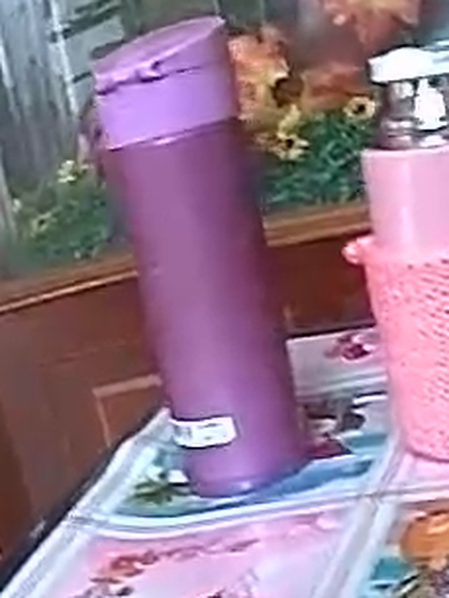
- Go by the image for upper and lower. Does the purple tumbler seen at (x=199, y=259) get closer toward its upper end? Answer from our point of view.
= yes
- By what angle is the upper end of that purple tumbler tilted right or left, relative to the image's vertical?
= 11 degrees left
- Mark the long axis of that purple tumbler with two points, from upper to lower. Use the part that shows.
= (x=158, y=28) and (x=248, y=491)
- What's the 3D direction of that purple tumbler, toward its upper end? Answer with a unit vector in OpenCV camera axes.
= x=-0.21, y=-0.96, z=-0.17
